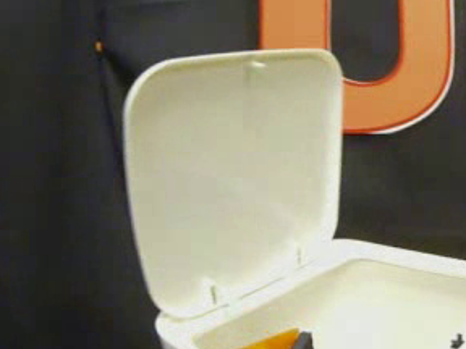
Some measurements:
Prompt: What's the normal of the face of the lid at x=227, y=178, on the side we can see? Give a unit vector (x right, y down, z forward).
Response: [0.64, 0.26, -0.72]

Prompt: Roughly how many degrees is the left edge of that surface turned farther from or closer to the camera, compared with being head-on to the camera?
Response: closer by 41°

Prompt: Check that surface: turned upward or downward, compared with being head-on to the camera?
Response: down

